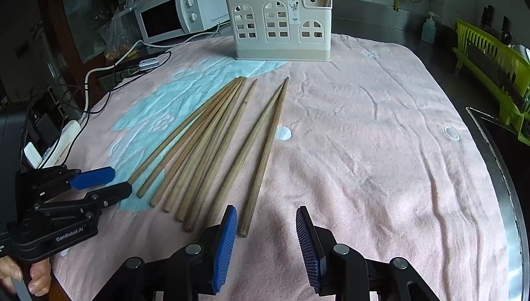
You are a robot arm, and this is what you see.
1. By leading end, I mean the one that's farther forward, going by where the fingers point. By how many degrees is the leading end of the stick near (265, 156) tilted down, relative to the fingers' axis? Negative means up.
-36
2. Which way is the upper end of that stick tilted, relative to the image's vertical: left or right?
right
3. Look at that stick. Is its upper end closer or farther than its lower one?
farther
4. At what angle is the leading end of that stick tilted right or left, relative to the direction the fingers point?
right by 15 degrees
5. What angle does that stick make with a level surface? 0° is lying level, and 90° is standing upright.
1 degree
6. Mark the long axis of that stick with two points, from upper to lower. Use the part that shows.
(287, 76) and (242, 236)
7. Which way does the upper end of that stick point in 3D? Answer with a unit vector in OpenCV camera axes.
(0.21, -0.72, 0.66)
